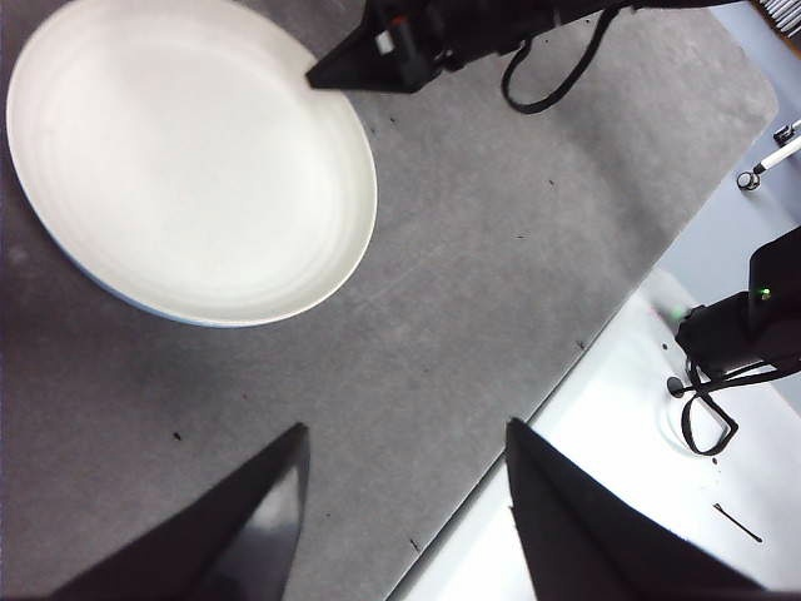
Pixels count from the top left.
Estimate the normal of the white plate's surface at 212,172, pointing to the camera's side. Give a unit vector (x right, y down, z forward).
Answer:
[0.50, -0.22, -0.84]
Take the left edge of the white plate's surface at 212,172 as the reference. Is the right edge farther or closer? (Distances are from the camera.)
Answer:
Farther.
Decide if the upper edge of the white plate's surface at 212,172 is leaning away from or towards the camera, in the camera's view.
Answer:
Away.
